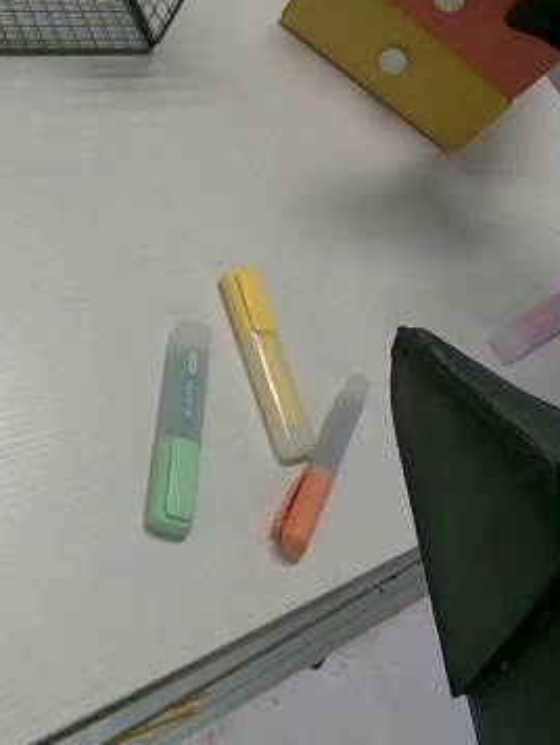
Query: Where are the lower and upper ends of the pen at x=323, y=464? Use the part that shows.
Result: x=282, y=555 and x=363, y=375
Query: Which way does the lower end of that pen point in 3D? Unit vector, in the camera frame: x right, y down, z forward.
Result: [-0.37, 0.64, -0.67]
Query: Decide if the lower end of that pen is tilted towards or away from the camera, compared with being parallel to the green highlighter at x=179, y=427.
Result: Towards
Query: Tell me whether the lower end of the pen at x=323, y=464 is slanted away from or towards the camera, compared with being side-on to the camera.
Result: Towards
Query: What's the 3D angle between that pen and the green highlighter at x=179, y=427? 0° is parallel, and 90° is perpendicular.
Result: 24 deg
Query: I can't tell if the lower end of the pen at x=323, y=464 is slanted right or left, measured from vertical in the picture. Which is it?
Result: Left
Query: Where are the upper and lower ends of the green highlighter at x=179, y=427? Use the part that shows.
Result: x=192, y=320 and x=165, y=538
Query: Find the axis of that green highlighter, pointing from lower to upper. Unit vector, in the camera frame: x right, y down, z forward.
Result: [0.04, -0.86, 0.51]
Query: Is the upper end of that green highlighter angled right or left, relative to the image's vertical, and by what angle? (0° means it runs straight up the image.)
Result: 7 deg right
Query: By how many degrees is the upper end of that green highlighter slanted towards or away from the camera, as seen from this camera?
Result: 27 deg away
